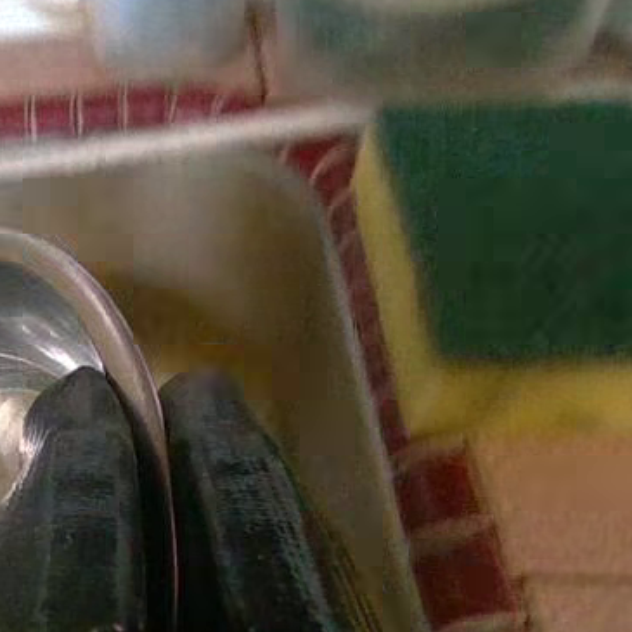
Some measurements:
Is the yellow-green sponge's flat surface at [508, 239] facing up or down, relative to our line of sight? up
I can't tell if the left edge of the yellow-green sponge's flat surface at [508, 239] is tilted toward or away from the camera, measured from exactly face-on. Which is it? toward
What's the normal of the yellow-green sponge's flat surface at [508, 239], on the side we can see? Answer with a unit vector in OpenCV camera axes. x=0.09, y=-0.69, z=-0.72
